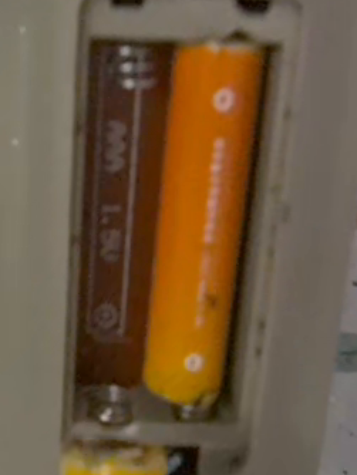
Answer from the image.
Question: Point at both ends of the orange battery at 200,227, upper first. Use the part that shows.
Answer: 221,41 and 180,409

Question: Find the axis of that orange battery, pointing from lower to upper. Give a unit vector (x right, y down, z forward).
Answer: [0.10, -0.94, -0.34]

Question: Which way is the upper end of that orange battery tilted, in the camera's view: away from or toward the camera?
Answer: Toward

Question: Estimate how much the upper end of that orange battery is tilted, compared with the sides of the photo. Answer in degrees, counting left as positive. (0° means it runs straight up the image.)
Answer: -6

